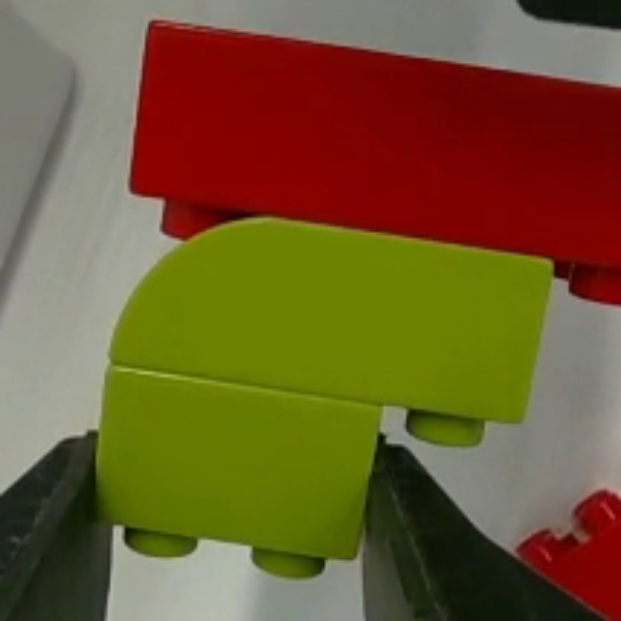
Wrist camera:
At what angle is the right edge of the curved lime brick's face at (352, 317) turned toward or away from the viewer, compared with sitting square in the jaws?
4° toward the viewer.
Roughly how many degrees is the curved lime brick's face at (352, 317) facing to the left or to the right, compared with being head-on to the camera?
1° to the left.
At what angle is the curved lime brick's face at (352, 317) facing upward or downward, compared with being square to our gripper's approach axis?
38° upward.
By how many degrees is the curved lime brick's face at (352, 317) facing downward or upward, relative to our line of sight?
12° downward.
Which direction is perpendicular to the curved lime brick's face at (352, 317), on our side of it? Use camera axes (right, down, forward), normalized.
(-0.05, 0.20, -0.98)
